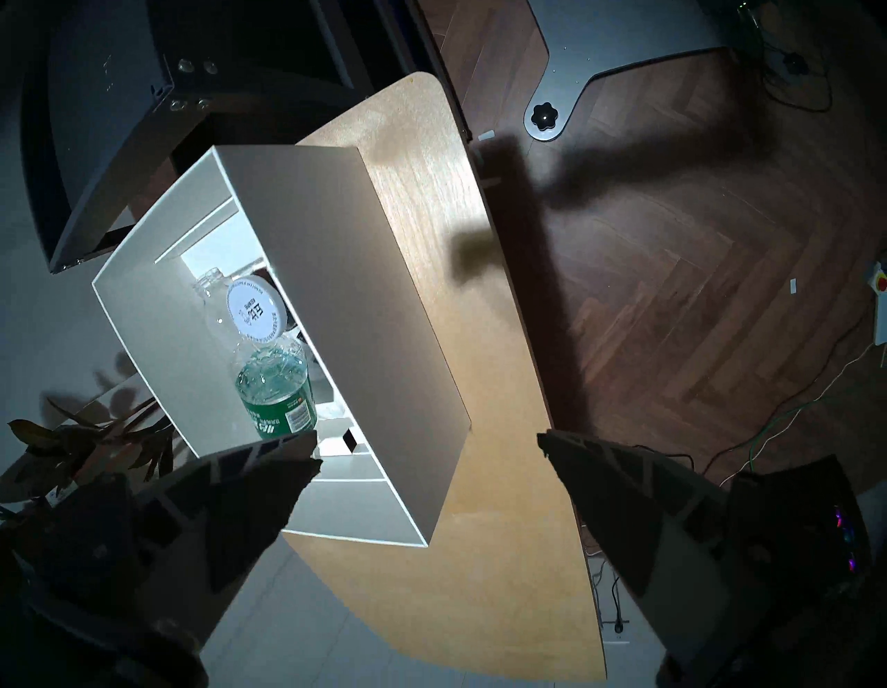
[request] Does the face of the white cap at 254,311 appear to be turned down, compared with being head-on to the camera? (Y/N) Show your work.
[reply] Normal (right, down, forward): x=-0.27, y=0.45, z=-0.85
Result: Y
